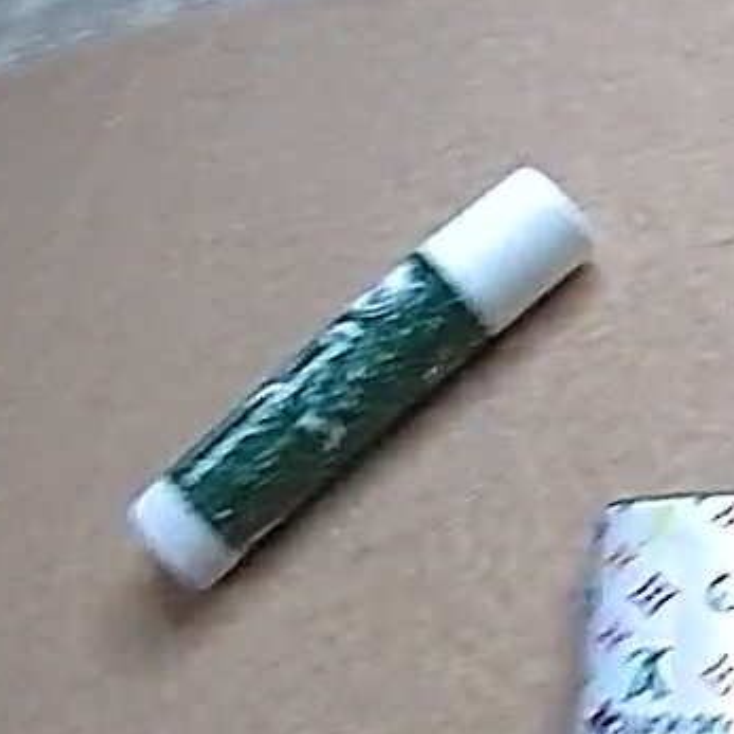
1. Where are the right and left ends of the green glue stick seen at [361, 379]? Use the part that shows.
[574, 201] and [156, 566]
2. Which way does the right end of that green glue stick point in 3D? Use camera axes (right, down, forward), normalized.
[0.75, -0.66, 0.01]
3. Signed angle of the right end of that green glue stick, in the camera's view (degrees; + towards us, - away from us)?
0
